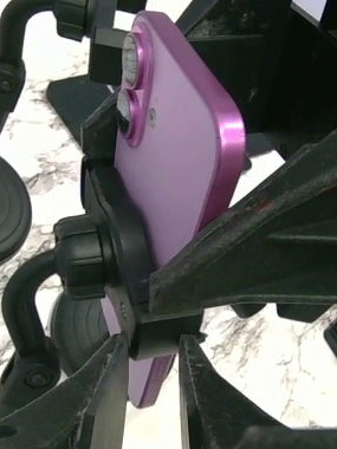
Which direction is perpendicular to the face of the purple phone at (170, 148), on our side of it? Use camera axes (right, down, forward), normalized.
[-0.92, 0.13, -0.38]

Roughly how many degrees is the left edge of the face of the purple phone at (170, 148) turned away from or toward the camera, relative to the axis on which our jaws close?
Away by 66 deg.

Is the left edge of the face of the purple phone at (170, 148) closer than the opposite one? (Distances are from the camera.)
No.

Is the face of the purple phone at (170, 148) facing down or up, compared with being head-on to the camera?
Down.

